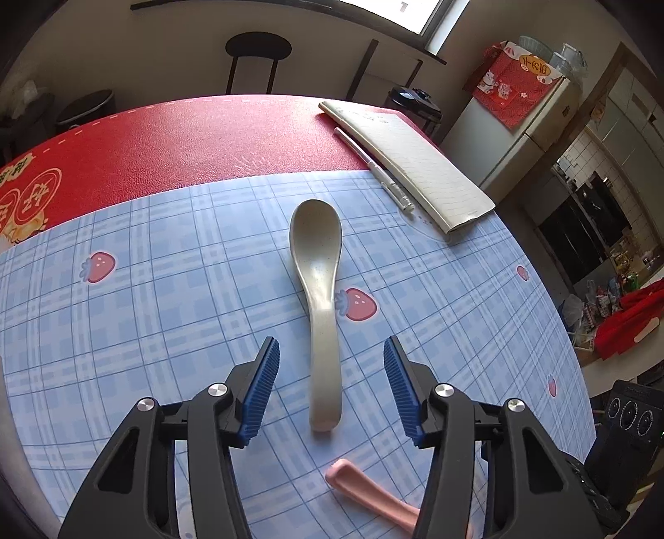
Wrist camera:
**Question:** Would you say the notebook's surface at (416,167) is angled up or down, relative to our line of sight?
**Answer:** Up

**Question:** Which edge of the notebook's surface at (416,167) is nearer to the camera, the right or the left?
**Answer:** Left

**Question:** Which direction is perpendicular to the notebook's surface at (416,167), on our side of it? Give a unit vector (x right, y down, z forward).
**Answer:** [0.36, -0.54, -0.76]

